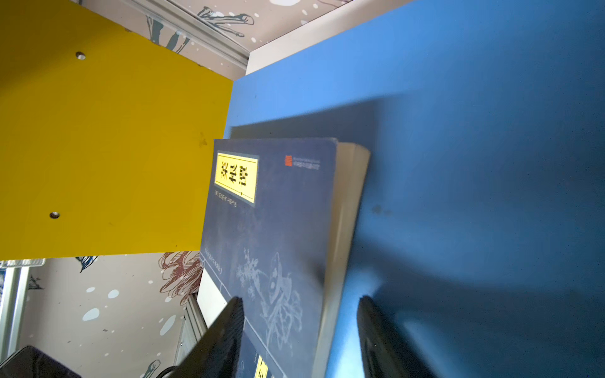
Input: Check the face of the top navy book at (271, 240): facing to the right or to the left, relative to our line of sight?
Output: left
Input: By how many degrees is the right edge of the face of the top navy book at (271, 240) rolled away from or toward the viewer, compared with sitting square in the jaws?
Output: 50 deg toward
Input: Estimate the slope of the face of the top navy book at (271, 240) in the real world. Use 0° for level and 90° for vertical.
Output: 2 deg
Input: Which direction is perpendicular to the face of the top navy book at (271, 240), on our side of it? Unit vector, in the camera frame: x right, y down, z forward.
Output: [-0.75, -0.07, -0.65]
